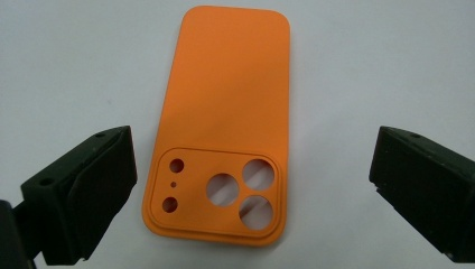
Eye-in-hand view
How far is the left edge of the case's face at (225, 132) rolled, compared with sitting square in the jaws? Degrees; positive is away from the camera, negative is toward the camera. -1
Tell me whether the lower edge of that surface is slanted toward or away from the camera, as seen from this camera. toward
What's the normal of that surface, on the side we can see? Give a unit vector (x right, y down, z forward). x=0.02, y=-0.36, z=-0.93
